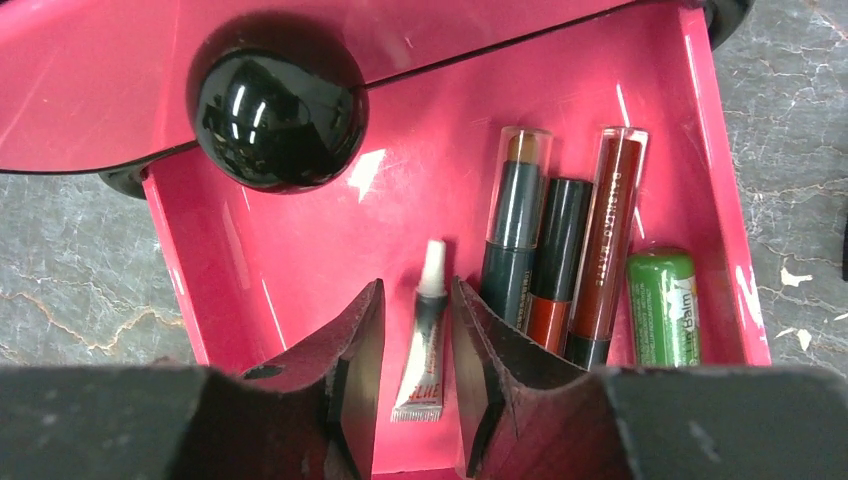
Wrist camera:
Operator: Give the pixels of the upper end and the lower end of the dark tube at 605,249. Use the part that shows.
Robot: 625,127 and 584,367
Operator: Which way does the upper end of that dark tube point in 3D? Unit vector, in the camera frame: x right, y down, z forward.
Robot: x=0.09, y=-0.98, z=-0.18
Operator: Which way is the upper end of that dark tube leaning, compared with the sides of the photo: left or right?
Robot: Right.
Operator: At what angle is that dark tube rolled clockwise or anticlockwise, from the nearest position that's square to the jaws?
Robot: Clockwise by 7°.
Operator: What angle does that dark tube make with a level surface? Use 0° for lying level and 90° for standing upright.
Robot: 12°.
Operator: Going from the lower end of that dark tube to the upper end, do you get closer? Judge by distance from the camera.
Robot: Yes.
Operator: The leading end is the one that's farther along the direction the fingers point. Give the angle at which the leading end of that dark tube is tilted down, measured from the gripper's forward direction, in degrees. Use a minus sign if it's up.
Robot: -50
